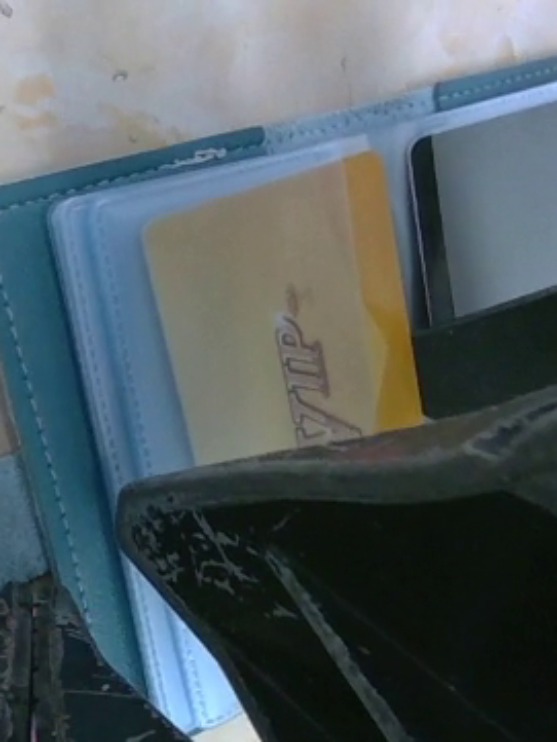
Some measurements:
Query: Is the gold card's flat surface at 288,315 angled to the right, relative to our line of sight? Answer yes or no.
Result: Yes.
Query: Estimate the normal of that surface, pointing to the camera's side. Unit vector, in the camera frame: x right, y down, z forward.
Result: x=0.58, y=-0.03, z=-0.81
